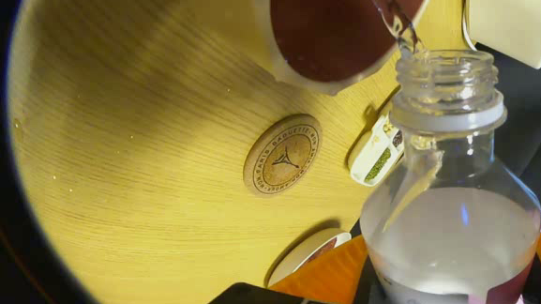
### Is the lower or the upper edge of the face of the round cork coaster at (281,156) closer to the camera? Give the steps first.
Normal (right, down, forward): (0.65, 0.46, -0.60)
Result: The upper edge

